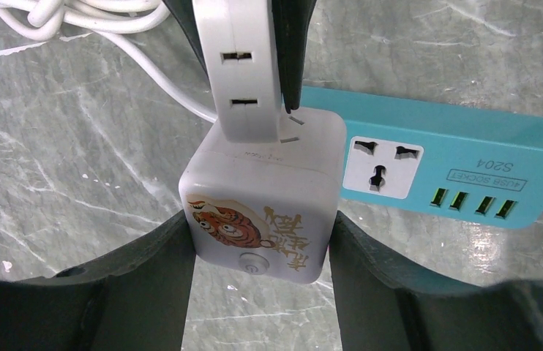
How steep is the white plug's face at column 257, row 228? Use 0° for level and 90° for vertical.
22 degrees
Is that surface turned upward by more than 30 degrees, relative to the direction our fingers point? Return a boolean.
false
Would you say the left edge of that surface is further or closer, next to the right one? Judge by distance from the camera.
further
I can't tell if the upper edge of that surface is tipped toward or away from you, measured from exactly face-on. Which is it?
toward me
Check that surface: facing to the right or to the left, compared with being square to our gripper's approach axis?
to the left
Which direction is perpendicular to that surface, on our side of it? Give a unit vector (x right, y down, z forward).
[-0.18, 0.57, -0.80]
